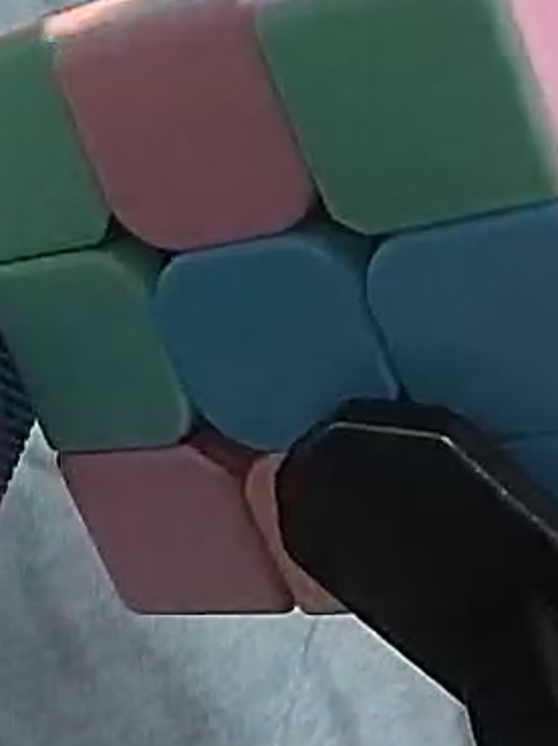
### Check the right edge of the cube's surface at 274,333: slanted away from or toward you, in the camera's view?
Toward me

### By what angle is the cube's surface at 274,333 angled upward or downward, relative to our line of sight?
Downward by 31 deg

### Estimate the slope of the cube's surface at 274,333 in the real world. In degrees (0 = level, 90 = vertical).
77 deg

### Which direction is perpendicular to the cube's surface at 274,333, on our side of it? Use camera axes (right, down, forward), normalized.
x=-0.34, y=0.52, z=-0.78

